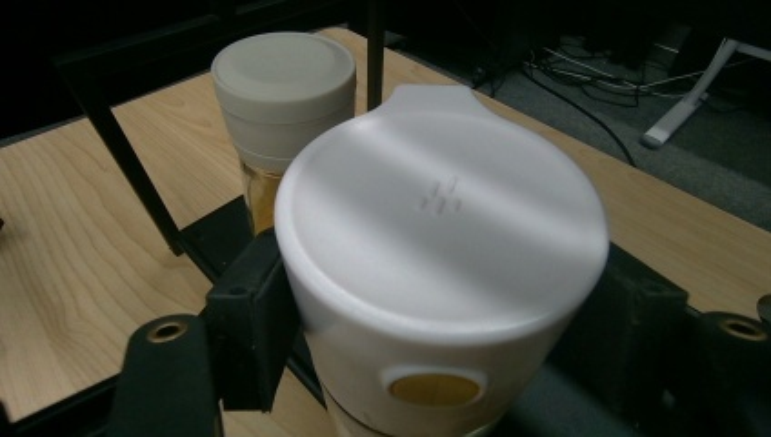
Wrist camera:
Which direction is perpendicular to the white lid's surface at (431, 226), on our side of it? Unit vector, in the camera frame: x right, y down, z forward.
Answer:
x=0.00, y=-0.62, z=-0.79
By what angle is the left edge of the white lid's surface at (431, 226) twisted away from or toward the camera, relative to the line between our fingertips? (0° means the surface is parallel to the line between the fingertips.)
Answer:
1 degree away from the camera
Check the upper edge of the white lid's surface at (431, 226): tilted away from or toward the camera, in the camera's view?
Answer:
away from the camera
